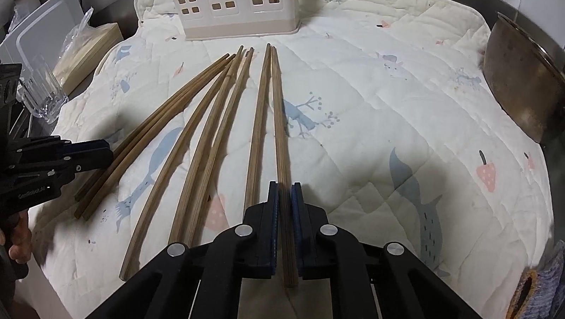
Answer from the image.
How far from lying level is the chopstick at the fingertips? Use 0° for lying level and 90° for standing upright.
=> 0°.
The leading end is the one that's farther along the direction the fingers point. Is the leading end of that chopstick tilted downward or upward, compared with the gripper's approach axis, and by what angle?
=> 35° upward.
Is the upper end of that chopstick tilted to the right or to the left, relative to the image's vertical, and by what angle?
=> 4° to the left.
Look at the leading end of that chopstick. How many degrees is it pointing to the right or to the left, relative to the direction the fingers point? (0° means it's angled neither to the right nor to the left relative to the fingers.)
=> 4° to the left.
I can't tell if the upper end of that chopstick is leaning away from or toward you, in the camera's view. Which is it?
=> Away from me.
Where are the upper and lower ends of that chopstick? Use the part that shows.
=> 274,46 and 291,287
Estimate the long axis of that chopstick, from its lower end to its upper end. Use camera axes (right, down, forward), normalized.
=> x=-0.06, y=-0.83, z=0.56
